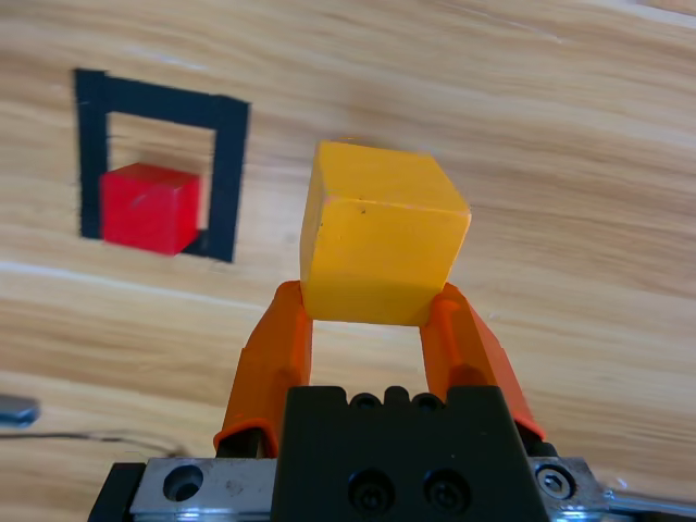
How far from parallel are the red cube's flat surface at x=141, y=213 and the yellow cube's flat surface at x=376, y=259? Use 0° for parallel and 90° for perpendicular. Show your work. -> Normal (right, down, forward): [-0.01, 0.32, -0.95]
Other normal: [0.04, 0.60, -0.80]
Result: 18°
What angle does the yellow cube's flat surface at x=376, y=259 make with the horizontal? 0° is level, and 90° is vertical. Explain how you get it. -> Normal (right, down, forward): [0.04, 0.60, -0.80]
Up: [-0.01, 0.35, -0.94]
Result: 16°
